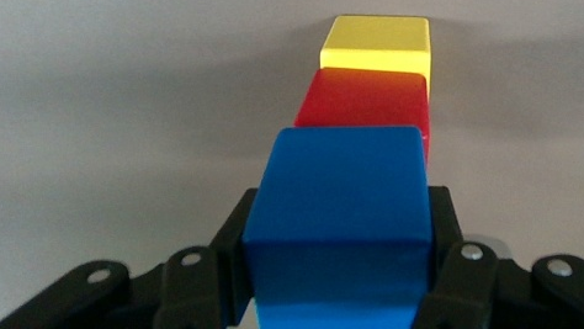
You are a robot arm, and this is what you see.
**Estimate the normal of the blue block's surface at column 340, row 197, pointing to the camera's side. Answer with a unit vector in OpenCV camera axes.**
[-0.15, -0.77, -0.62]

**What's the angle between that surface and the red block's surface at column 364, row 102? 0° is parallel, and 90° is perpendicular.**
5°

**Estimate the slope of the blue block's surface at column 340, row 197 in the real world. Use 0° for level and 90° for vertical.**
86°

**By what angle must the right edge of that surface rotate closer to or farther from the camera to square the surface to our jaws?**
turn it farther from the camera by 3°

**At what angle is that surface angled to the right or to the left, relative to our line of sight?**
to the left by 8°

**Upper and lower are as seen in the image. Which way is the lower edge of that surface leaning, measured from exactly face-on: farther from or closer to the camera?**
closer to the camera

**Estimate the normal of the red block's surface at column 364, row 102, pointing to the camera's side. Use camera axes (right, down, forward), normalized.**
[-0.06, -0.78, -0.62]

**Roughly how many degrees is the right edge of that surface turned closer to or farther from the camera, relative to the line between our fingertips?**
farther from the camera by 2°

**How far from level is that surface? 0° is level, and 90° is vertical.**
88°

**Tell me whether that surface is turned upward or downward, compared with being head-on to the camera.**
upward

